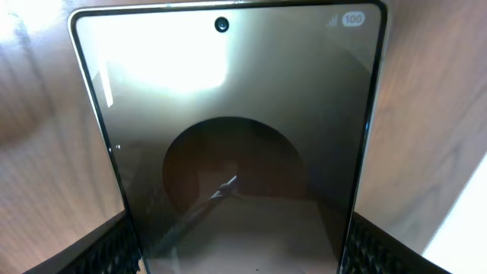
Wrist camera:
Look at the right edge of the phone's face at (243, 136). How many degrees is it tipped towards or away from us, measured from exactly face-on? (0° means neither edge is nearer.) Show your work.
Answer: Normal (right, down, forward): x=-0.03, y=0.38, z=-0.92
Result: 2° towards us
